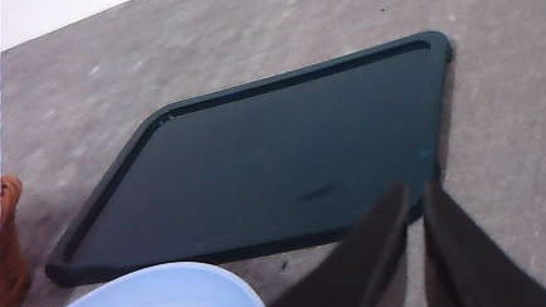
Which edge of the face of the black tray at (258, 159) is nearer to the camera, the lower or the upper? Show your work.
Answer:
Normal (right, down, forward): [-0.52, -0.68, -0.52]
Result: the lower edge
